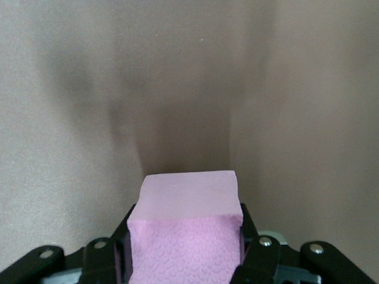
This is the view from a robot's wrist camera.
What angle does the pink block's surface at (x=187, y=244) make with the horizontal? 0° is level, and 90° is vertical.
27 degrees.
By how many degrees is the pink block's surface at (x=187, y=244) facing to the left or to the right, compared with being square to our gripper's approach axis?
To the right by 4 degrees.
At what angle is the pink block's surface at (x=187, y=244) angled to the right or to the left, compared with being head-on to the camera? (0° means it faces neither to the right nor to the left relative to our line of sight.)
To the right by 1 degree.
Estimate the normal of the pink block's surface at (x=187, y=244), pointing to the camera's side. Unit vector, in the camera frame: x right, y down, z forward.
(0.01, 0.01, -1.00)
